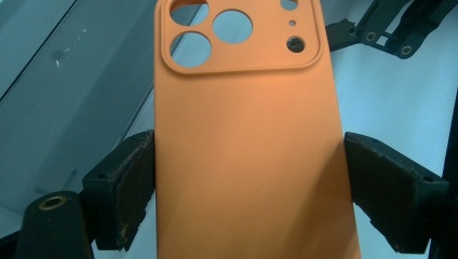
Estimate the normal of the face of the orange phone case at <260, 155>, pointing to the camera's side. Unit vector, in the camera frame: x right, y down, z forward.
(0.02, -0.16, -0.99)
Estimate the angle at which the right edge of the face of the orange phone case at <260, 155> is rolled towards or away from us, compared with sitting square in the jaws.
away by 1 degree
